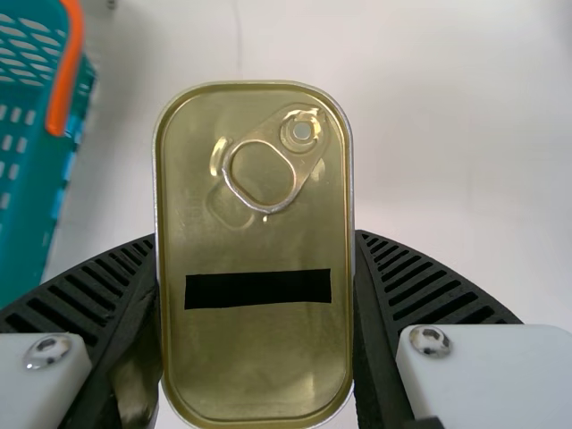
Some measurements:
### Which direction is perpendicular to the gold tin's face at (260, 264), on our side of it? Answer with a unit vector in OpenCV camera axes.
[0.06, -0.01, -1.00]

